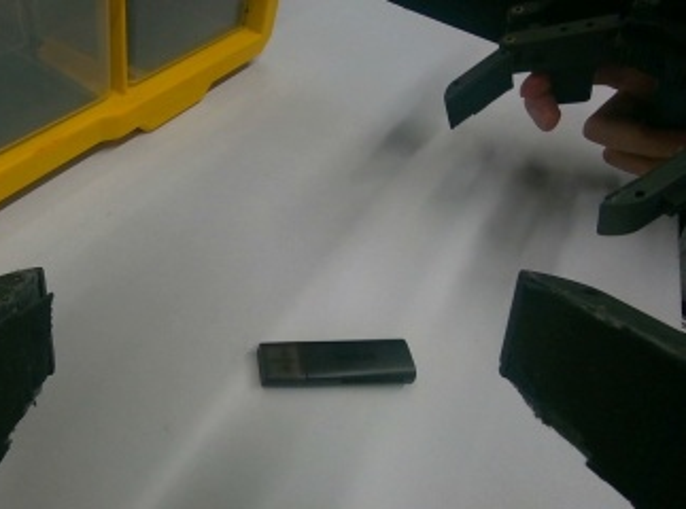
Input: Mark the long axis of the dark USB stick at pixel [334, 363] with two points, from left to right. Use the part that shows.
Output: [258, 366] and [414, 360]
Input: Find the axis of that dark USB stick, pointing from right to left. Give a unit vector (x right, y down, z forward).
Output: [-0.93, 0.00, -0.36]
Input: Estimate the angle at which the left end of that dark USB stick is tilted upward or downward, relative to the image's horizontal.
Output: downward by 2°
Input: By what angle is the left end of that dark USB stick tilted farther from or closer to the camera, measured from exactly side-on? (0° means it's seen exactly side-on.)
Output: closer to the camera by 20°
